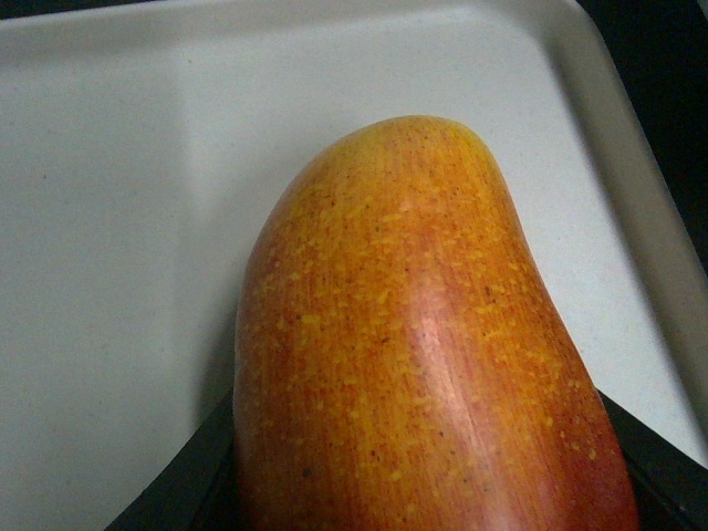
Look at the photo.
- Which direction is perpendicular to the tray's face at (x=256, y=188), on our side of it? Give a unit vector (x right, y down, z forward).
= x=0.02, y=-0.27, z=-0.96
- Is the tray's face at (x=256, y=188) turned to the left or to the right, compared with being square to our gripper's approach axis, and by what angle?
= 5 deg right
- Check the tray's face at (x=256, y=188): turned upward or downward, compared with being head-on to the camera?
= Up
